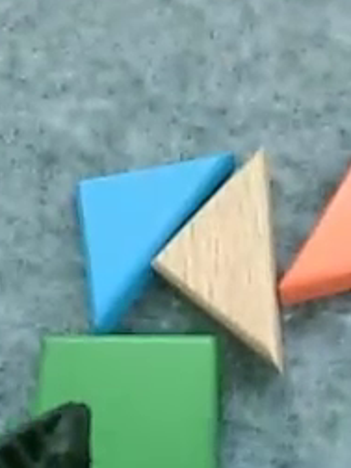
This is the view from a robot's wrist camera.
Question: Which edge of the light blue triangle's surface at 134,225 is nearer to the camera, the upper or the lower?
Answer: The lower edge.

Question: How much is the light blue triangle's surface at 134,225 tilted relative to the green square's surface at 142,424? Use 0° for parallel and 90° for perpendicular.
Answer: 1 degree.

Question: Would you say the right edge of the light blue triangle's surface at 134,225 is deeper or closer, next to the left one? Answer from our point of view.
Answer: Closer.

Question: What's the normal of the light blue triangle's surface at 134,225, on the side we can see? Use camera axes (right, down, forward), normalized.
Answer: [-0.13, -0.44, -0.89]

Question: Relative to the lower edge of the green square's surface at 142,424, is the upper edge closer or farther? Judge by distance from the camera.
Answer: Farther.

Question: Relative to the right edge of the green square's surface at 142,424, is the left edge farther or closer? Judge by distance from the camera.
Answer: Farther.

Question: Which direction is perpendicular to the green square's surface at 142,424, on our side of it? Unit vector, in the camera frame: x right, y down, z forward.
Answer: [-0.14, -0.46, -0.88]

